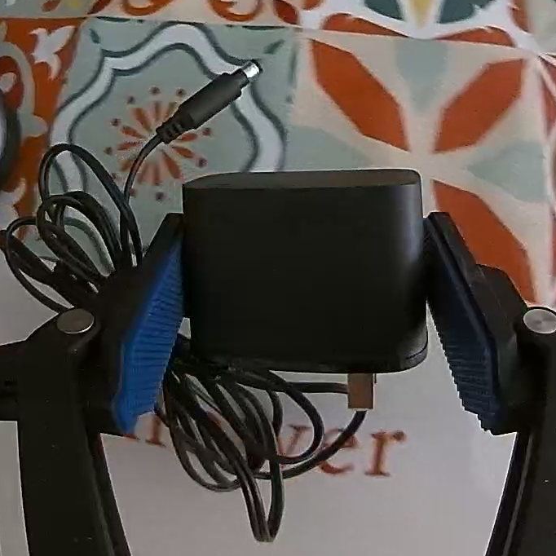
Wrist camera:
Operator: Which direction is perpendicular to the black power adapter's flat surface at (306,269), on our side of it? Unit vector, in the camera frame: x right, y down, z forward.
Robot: (-0.14, 0.10, -0.98)
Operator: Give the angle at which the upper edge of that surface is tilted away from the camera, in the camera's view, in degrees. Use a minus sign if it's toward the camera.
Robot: -5
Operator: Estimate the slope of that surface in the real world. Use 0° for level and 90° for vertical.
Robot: 11°
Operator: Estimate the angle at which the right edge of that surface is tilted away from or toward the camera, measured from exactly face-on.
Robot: 5° toward
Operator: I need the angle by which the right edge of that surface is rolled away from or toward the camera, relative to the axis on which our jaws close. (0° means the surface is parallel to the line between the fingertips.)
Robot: 5° toward
